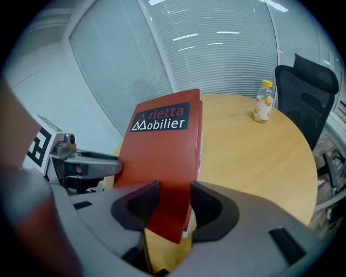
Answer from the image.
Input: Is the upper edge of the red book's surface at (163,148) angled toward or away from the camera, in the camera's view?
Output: away from the camera
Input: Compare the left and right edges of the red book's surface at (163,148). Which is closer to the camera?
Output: the right edge
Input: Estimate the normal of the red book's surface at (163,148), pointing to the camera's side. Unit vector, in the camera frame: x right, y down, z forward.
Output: (-0.38, -0.33, -0.86)
